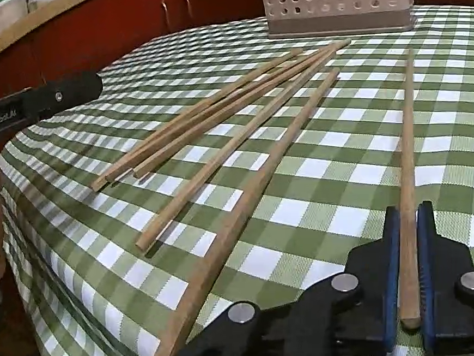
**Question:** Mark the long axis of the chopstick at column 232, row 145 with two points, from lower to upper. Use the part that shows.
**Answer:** column 139, row 249 and column 337, row 50

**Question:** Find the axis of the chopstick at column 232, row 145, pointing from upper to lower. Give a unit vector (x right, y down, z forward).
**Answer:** x=-0.58, y=0.63, z=-0.52

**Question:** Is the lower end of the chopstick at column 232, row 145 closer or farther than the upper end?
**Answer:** Closer

